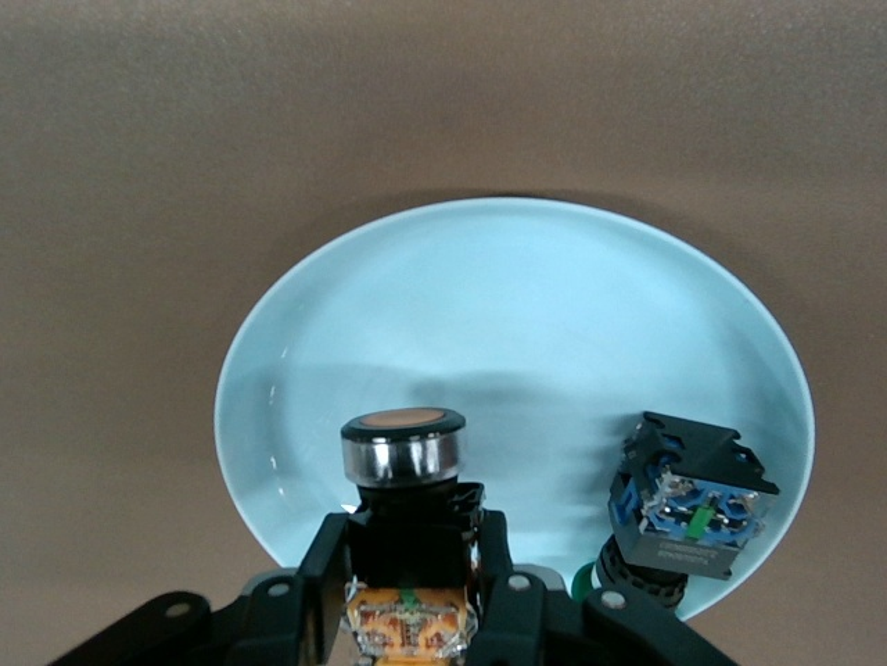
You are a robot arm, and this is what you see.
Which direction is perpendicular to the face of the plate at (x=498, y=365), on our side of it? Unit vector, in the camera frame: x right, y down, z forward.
(-0.11, 0.47, -0.87)

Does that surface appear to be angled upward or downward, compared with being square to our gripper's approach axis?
Down.

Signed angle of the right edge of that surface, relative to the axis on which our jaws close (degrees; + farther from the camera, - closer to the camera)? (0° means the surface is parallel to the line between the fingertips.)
-6

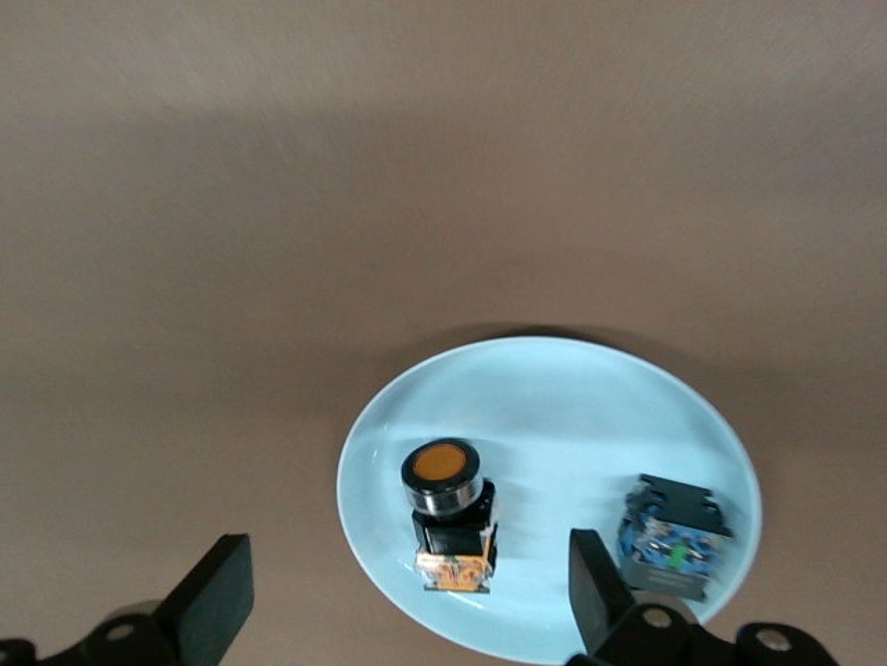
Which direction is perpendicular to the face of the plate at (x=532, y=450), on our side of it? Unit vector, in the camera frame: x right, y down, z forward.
(-0.18, 0.39, -0.90)

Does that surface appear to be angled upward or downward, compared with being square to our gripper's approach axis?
Down.

